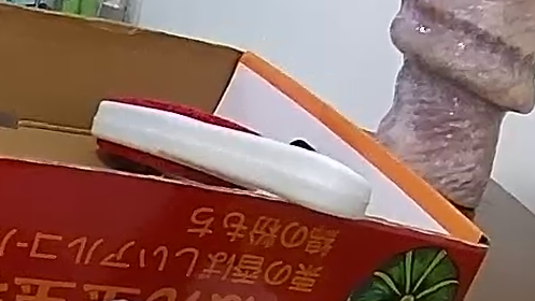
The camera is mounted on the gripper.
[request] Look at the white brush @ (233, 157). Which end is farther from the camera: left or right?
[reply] The left end
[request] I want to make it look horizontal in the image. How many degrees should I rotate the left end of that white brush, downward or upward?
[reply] Turn it 16 degrees downward
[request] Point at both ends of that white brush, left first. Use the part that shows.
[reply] (92, 121) and (371, 199)
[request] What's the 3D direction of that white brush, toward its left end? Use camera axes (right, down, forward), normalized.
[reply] [-0.50, -0.10, 0.86]
